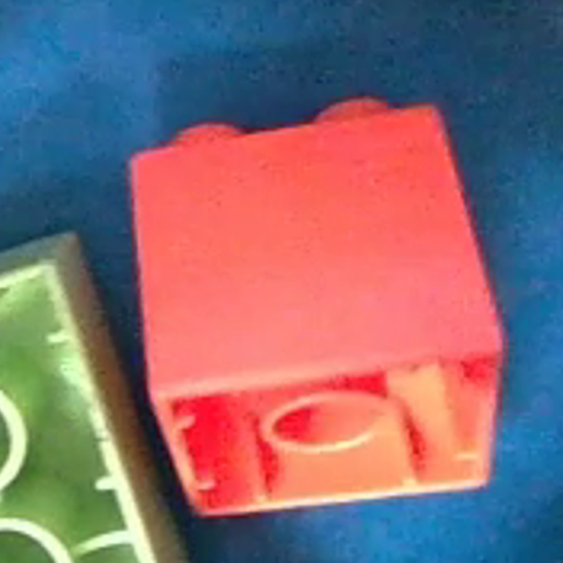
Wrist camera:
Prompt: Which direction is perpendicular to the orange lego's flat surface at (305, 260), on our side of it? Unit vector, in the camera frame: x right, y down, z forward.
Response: x=-0.01, y=-0.44, z=-0.90

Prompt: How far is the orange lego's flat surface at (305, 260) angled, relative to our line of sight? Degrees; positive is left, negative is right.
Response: 0

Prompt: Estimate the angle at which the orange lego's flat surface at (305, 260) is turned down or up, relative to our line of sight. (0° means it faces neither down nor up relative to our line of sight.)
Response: up by 27 degrees

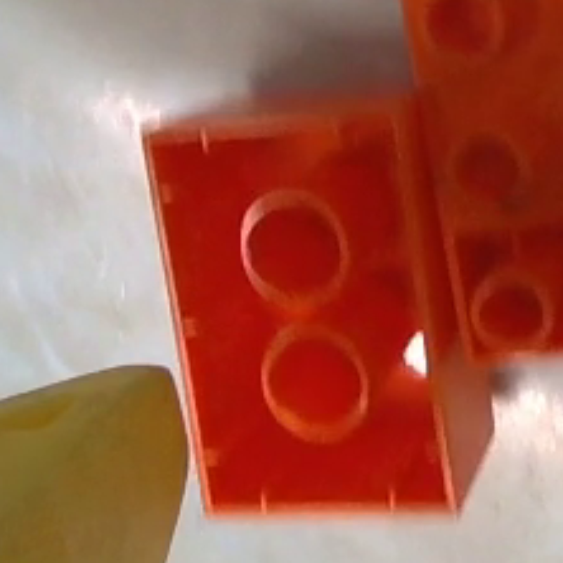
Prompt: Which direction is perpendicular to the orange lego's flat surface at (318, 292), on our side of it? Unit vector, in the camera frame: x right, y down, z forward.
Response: x=-0.34, y=0.34, z=-0.88

